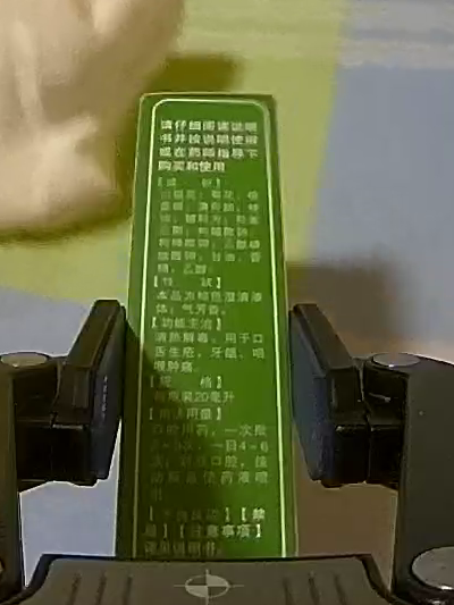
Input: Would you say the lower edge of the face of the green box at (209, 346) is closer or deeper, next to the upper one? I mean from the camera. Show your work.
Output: Normal (right, down, forward): [0.01, -0.41, -0.91]
Result: closer
